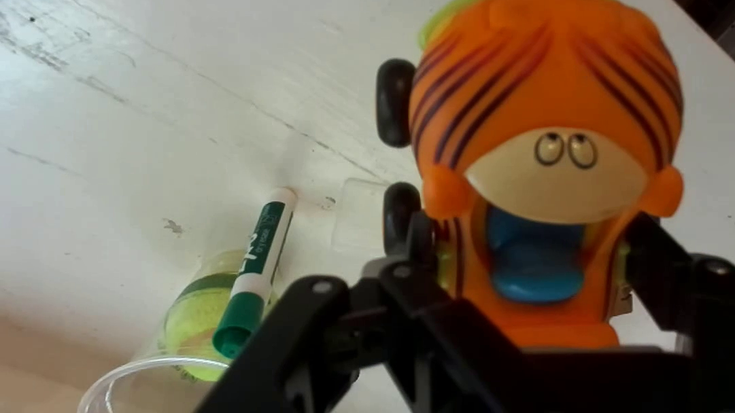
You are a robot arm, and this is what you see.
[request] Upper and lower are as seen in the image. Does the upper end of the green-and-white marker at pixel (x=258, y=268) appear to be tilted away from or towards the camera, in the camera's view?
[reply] Away from the camera.
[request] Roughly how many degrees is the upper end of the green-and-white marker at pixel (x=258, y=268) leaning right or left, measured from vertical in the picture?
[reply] 20 deg right.
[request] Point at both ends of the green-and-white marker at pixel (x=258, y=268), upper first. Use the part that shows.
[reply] (x=287, y=188) and (x=225, y=357)
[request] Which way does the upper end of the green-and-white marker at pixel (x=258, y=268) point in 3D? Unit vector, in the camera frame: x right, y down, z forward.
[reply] x=0.04, y=-0.52, z=0.85
